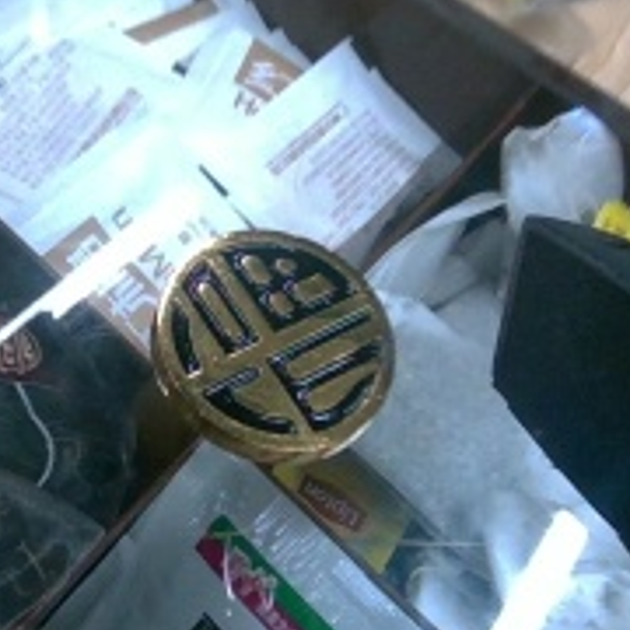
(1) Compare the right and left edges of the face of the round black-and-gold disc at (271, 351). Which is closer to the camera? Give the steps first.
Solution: Normal (right, down, forward): (0.27, -0.45, -0.85)
Result: the left edge
